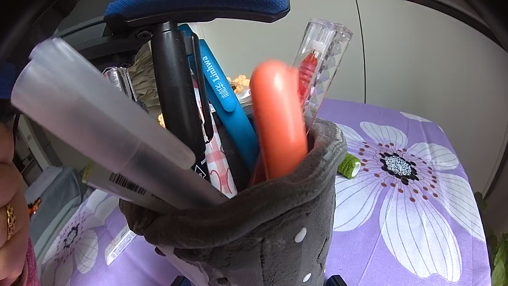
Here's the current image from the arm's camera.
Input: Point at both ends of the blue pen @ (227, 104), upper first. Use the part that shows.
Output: (196, 41) and (256, 169)
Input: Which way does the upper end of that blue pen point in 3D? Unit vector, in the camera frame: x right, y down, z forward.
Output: (-0.38, -0.90, -0.20)
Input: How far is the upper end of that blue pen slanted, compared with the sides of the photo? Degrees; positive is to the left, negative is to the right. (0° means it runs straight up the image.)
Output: 25
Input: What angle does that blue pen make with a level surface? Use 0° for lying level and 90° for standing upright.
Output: 73 degrees
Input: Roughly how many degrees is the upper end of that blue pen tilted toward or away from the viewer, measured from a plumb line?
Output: away by 15 degrees
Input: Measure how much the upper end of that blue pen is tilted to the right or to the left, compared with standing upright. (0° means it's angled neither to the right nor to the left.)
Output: left by 9 degrees
